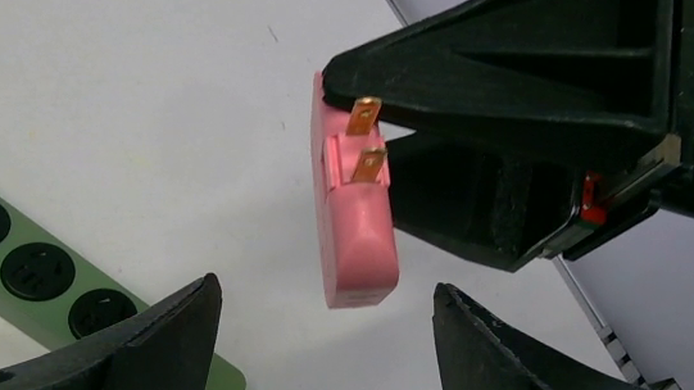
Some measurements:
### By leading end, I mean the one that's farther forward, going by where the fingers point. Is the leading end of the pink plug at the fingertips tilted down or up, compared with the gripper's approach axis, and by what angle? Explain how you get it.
Ends: upper x=341, y=71; lower x=363, y=306
Axis, lower to upper (right, down, forward): (-0.09, -0.97, 0.21)
Fingers: (0.01, -0.72, 0.69)
Result: Up by 32 deg.

